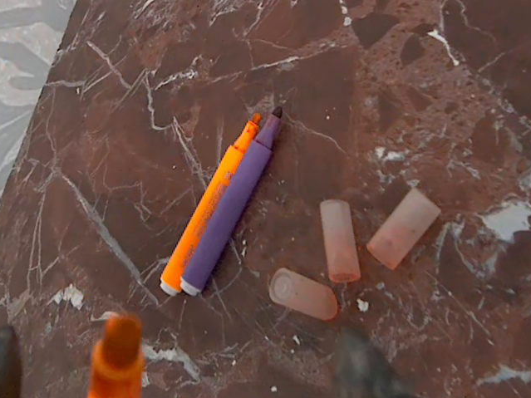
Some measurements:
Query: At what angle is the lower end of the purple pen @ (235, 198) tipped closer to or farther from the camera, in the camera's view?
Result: 6 degrees farther from the camera.
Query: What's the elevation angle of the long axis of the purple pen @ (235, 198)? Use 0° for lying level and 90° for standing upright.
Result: 1 degree.
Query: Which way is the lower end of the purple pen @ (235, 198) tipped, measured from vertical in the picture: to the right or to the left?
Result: To the left.
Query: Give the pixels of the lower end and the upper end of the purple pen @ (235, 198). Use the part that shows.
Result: (187, 293) and (281, 108)
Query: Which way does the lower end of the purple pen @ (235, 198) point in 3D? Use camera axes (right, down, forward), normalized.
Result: x=-0.49, y=0.87, z=0.07
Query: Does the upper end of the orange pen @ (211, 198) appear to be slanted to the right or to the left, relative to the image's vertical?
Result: To the right.
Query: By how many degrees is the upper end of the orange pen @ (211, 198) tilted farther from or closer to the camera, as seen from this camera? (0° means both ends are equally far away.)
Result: 7 degrees closer to the camera.
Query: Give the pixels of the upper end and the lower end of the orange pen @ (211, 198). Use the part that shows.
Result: (257, 112) and (162, 290)
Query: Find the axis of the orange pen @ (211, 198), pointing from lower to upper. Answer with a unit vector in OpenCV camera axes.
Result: x=0.51, y=-0.86, z=-0.06
